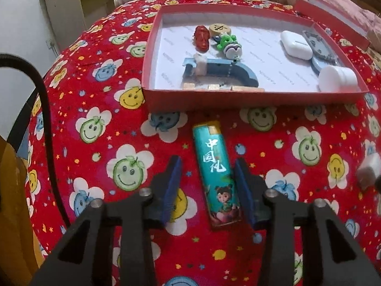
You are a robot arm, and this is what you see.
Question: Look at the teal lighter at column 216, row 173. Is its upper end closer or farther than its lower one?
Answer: farther

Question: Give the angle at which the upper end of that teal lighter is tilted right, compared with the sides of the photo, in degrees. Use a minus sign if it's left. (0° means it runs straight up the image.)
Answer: -12

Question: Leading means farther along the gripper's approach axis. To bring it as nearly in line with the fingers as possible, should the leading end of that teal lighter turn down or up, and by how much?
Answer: turn it down by 44 deg

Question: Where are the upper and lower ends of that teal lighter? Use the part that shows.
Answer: column 205, row 122 and column 227, row 224

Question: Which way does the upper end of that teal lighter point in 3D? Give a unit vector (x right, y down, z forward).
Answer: (-0.14, -0.91, 0.39)

